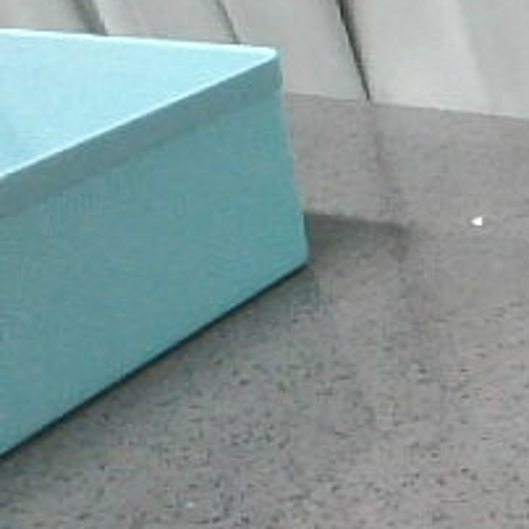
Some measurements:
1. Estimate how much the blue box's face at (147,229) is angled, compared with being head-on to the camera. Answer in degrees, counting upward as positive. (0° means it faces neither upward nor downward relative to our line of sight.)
-11
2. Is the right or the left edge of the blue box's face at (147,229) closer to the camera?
Left.
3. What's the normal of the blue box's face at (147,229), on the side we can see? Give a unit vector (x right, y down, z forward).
[0.73, 0.16, -0.67]
